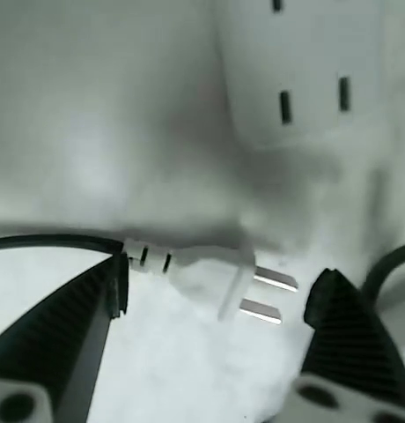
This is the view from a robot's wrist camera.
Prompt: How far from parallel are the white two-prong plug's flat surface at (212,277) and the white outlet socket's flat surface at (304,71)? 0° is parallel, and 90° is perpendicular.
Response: 1 degree.

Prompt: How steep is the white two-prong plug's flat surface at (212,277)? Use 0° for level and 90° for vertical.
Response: 1 degree.

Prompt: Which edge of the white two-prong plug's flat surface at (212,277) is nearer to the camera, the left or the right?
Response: Left.

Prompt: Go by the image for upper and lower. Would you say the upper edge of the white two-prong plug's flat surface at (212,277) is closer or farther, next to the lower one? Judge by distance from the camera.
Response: Closer.

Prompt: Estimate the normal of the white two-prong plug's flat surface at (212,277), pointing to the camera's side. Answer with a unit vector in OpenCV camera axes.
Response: (0.24, 0.47, -0.85)

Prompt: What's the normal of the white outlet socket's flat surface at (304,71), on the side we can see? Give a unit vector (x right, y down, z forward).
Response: (0.23, 0.49, -0.84)

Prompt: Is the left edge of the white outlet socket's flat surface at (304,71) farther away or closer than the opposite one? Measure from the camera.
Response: Closer.

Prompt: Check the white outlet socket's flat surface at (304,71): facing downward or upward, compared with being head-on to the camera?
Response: Down.

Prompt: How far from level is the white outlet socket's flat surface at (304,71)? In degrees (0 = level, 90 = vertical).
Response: 1 degree.

